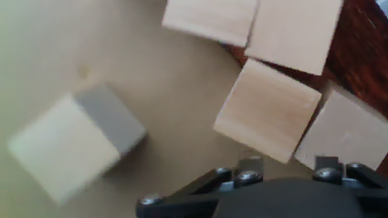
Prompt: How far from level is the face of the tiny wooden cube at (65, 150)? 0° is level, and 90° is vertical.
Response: 1°

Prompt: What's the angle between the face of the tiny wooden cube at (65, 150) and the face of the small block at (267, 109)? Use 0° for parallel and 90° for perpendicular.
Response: 2°

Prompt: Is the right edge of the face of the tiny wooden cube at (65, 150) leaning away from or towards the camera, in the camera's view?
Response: towards

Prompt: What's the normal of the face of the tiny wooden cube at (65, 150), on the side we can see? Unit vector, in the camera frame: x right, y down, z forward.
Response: [-0.17, 0.21, -0.96]

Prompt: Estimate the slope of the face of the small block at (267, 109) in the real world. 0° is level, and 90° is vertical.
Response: 2°

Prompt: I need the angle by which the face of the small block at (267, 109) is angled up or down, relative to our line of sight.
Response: 10° down

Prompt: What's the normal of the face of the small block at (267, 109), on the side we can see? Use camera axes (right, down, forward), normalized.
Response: [-0.18, 0.17, -0.97]

